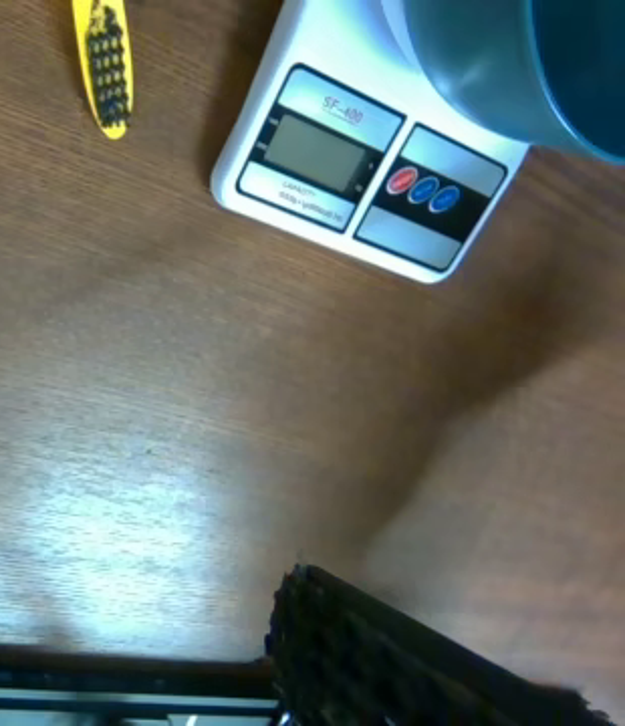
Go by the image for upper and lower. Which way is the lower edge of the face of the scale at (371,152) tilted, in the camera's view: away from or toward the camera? away
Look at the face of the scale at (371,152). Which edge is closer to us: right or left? left
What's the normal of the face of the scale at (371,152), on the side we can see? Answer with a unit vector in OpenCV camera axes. [0.61, 0.42, -0.67]
